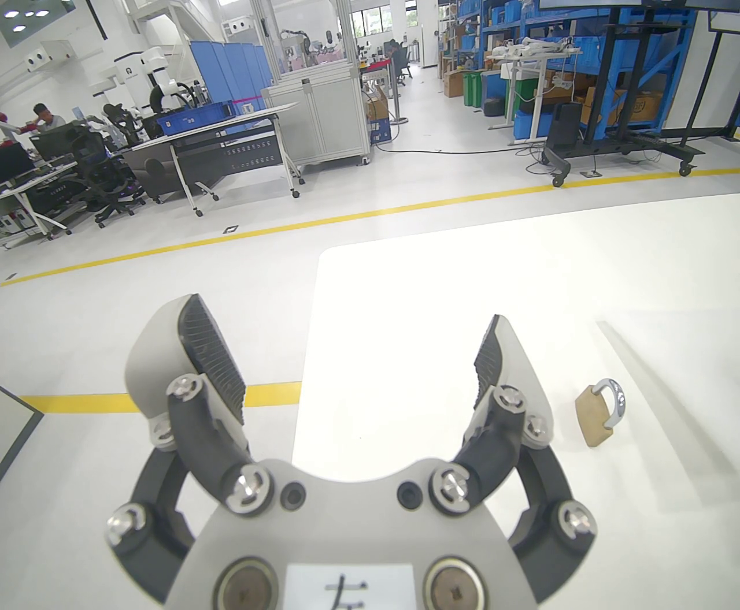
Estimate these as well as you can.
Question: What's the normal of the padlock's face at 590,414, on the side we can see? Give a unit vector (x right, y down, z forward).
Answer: [-1.00, -0.03, 0.06]

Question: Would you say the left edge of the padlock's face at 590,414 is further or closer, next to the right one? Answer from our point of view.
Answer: Further.

